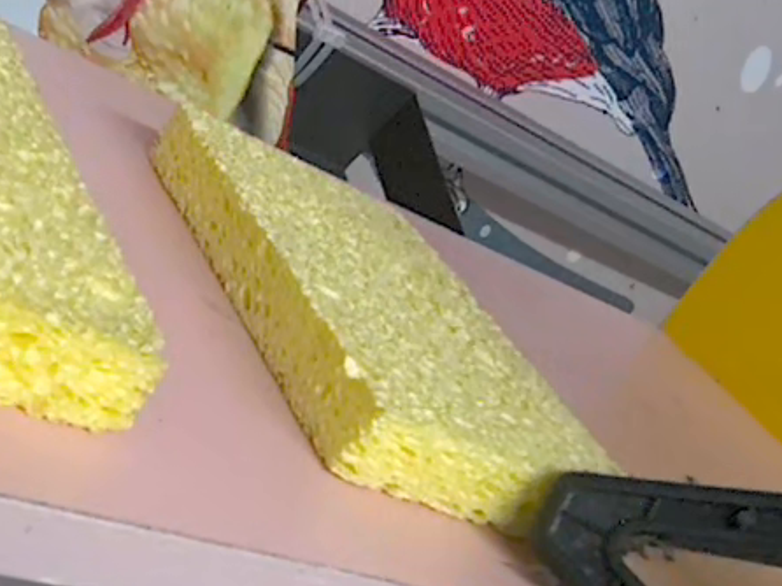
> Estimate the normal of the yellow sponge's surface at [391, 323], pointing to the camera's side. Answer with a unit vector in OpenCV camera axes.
x=0.56, y=-0.79, z=-0.25
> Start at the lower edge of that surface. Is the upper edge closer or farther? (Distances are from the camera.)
Farther.
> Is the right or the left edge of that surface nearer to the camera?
The left edge.
